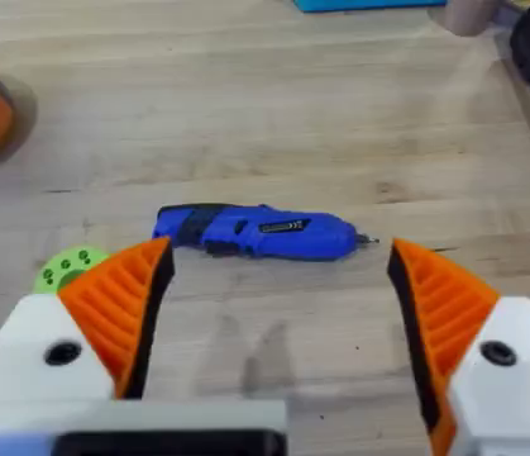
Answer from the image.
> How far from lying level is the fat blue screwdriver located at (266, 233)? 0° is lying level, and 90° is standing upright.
2 degrees.
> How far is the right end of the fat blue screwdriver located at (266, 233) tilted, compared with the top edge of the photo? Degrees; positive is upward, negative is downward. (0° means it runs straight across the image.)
-6
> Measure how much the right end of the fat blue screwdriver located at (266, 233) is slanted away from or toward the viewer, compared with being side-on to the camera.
Toward by 6 degrees.
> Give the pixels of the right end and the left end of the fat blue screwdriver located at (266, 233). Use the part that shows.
(377, 244) and (154, 222)
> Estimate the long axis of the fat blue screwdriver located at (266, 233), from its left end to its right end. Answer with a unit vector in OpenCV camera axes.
(0.99, 0.10, -0.11)
